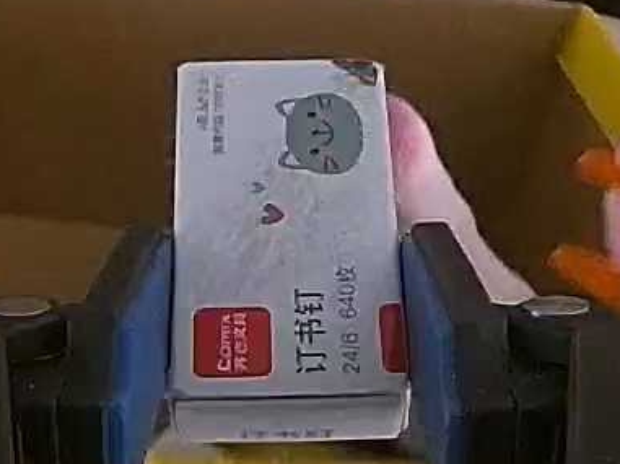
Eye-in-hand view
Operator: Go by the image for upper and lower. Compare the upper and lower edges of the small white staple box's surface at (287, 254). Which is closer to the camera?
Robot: lower
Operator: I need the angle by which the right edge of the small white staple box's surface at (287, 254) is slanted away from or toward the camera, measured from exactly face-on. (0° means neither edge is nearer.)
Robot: 1° toward
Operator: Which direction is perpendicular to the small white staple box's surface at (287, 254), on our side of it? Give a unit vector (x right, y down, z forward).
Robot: x=0.00, y=-0.57, z=-0.82
